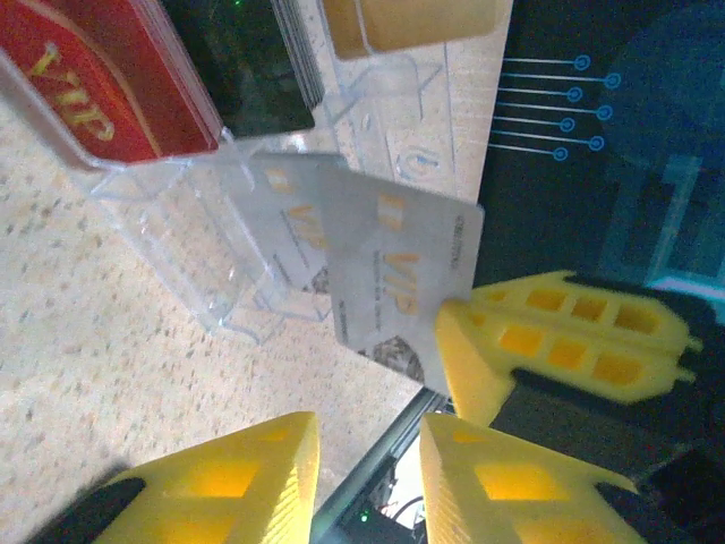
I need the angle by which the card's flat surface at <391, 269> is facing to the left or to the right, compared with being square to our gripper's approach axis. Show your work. Normal (right, down, forward): x=-0.54, y=0.57, z=-0.63
Fingers: x=0.02, y=-0.46, z=0.89
Result: Left by 32 degrees.
